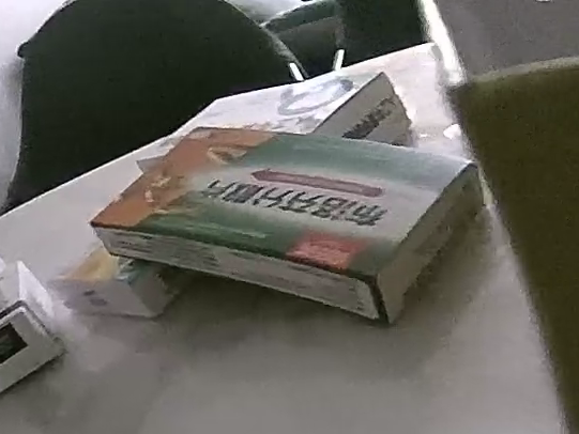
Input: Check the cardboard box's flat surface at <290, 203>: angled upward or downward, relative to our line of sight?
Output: up
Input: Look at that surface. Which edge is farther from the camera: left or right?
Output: left
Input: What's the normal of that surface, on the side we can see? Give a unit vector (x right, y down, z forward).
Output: x=-0.32, y=-0.80, z=-0.50
